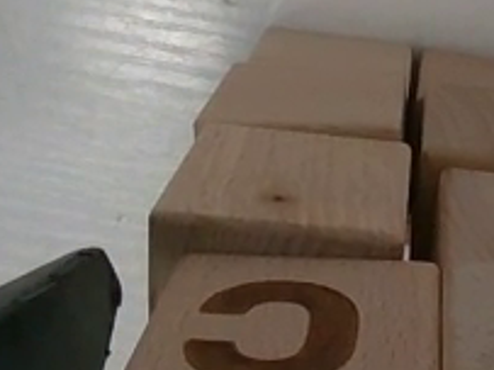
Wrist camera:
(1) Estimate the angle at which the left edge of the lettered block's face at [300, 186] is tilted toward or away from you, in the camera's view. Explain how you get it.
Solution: Normal (right, down, forward): (0.01, -0.89, -0.46)
Result: toward me by 4 deg
